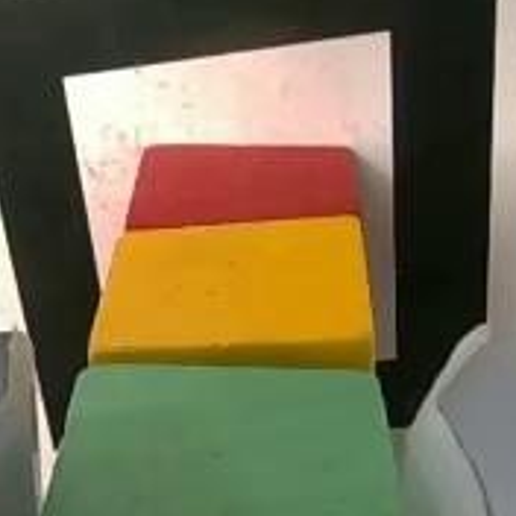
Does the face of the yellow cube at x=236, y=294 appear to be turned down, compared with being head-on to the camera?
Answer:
nope
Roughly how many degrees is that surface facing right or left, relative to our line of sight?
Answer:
left by 4°
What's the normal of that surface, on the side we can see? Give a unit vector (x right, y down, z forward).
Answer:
(-0.03, -0.90, -0.43)
